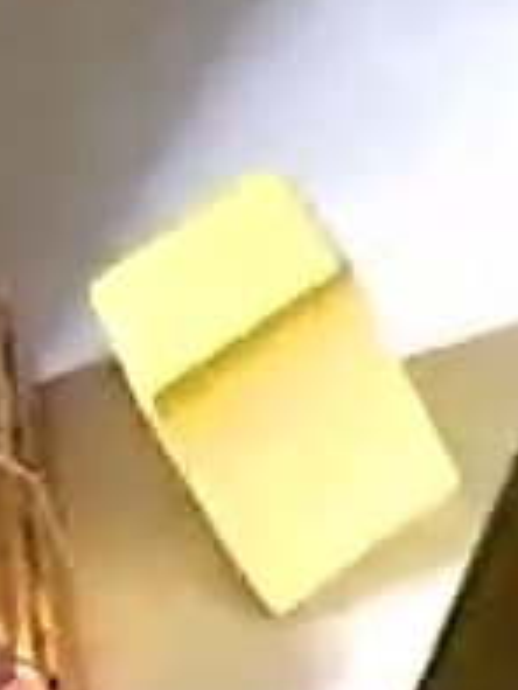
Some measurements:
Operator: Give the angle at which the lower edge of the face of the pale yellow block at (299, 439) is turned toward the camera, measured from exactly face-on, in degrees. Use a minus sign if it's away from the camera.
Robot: -27
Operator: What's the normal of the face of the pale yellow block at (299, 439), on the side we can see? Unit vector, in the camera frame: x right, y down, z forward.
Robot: (0.16, 0.42, -0.89)
